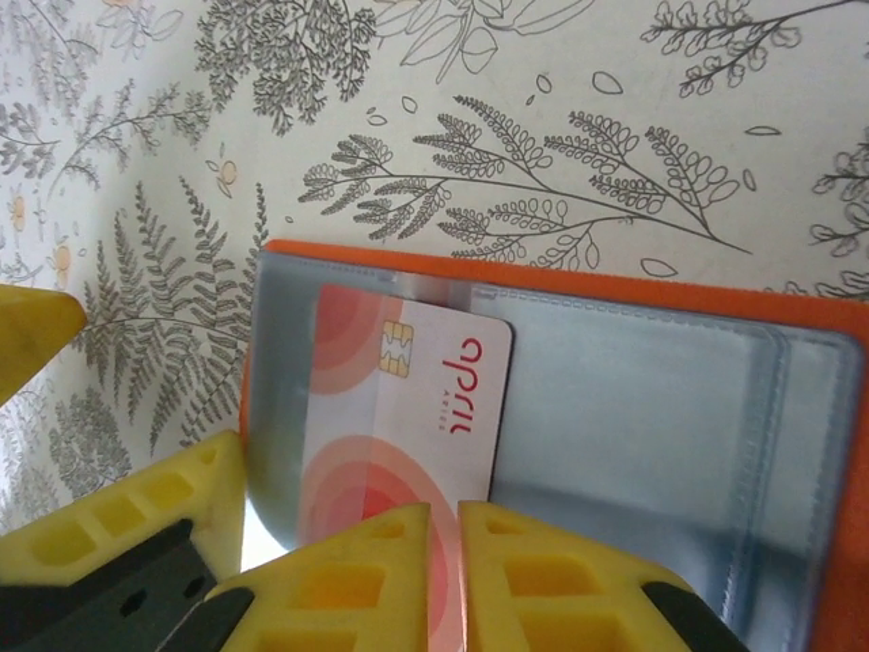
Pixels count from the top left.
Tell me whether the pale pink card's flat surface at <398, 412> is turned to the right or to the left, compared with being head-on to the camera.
left

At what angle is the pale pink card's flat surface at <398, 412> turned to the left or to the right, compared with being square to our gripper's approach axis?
left by 36°

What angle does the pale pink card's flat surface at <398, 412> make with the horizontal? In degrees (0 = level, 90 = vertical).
1°

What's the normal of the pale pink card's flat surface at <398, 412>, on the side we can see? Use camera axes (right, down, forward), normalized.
[-0.56, 0.04, -0.83]

